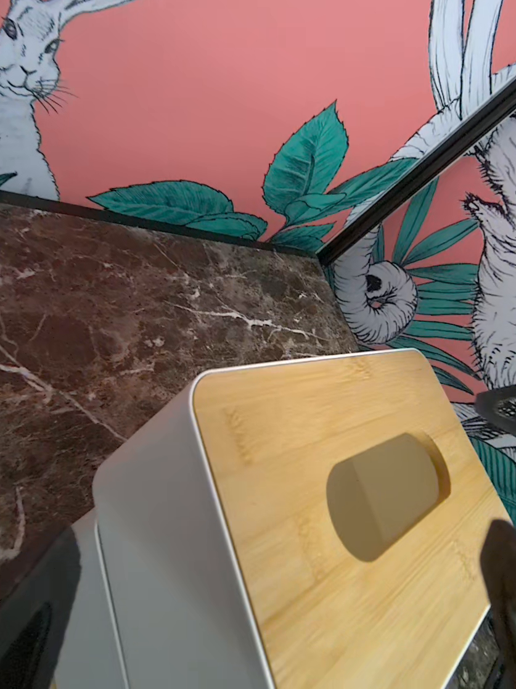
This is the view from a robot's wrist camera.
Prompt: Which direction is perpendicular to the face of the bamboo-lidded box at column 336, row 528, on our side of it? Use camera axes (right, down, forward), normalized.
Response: [0.61, -0.47, -0.63]

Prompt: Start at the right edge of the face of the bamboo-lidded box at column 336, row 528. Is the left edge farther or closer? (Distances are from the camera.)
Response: Closer

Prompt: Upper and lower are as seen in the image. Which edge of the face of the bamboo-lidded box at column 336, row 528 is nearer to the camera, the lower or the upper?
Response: Lower

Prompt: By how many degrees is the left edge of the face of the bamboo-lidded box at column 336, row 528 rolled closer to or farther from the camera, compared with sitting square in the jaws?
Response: Closer by 40°

